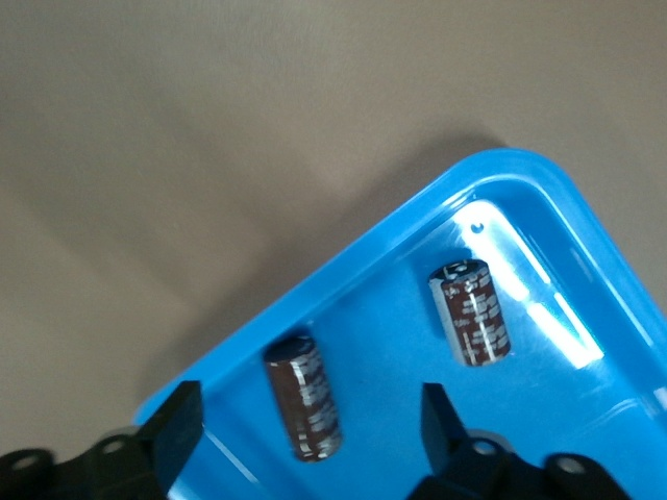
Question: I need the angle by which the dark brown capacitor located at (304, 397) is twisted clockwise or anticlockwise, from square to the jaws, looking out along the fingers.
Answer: Anticlockwise by 15 degrees

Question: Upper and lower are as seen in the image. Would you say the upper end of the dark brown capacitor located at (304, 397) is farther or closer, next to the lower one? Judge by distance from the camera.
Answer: Closer

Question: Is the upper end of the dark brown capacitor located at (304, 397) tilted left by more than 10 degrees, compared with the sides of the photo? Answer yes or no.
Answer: Yes

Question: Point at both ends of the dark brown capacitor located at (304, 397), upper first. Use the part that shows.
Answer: (285, 339) and (324, 458)

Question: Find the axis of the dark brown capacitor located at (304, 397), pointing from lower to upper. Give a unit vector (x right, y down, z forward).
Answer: (-0.28, -0.95, -0.15)

